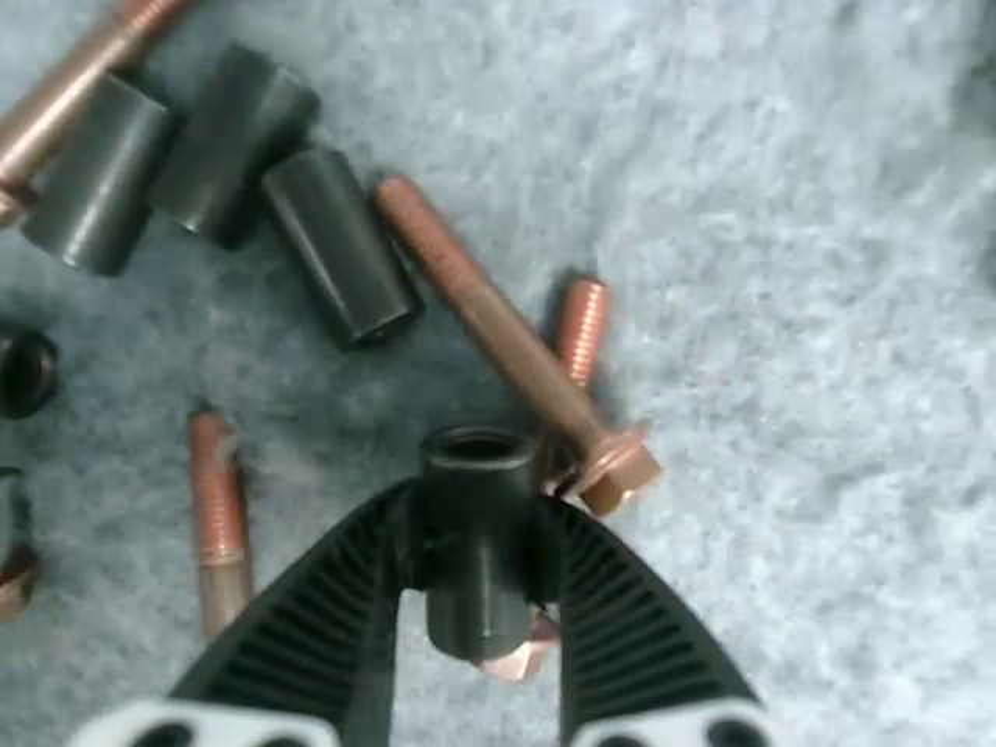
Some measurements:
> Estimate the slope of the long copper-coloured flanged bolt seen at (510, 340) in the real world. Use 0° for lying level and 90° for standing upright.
6 degrees
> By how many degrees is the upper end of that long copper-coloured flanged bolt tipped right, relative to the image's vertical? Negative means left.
-39
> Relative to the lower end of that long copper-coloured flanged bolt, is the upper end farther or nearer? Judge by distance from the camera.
farther
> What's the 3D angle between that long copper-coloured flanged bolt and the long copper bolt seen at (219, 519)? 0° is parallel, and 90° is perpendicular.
34 degrees
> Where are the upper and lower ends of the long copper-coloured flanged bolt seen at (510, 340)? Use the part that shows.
(381, 182) and (635, 494)
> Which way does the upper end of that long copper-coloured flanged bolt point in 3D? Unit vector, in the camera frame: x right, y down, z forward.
(-0.62, -0.77, 0.13)
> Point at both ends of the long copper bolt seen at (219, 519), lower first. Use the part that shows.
(231, 635) and (208, 409)
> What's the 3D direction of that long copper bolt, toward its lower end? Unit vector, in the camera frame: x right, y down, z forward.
(0.10, 0.99, 0.00)
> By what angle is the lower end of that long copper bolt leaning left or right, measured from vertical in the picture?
right by 6 degrees
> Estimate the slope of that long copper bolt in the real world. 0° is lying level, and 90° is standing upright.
2 degrees
